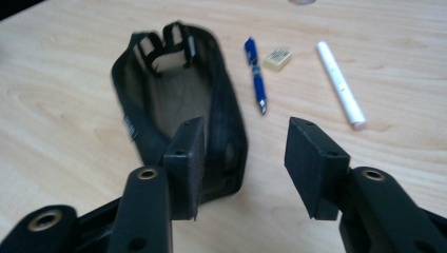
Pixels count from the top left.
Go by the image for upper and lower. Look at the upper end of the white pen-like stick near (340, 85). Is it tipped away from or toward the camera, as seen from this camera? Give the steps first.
Ends: upper (319, 41); lower (361, 128)
Axis, lower to upper (right, down, forward): (0.01, -0.77, 0.64)
Result: Away
